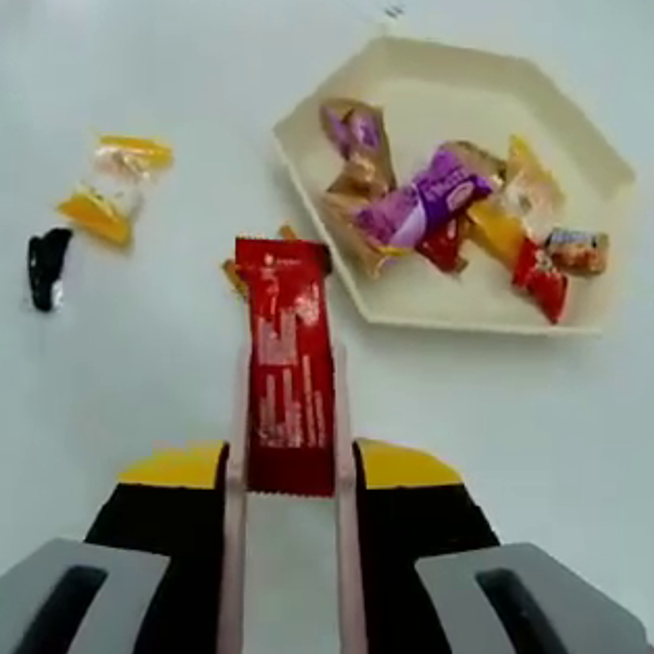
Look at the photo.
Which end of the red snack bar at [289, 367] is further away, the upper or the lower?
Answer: The upper end
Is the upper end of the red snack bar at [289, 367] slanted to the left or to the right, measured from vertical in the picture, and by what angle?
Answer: To the left by 2°
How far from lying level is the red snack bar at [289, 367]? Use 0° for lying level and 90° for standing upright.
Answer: 2°
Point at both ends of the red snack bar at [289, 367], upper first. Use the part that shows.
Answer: [284, 235] and [295, 498]
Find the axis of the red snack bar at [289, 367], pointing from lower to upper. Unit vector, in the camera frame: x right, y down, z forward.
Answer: [-0.08, -0.94, 0.34]
